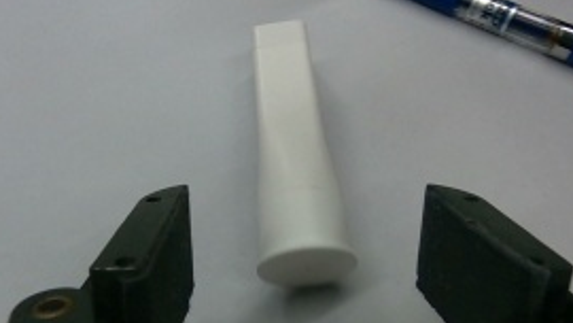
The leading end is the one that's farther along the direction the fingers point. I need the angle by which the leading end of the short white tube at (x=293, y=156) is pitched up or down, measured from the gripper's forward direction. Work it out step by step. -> Ends: upper (x=278, y=22); lower (x=308, y=286)
Axis, lower to upper (right, down, forward): [-0.08, -0.78, 0.61]
Fingers: [-0.04, -0.25, 0.97]
Result: 37 degrees up
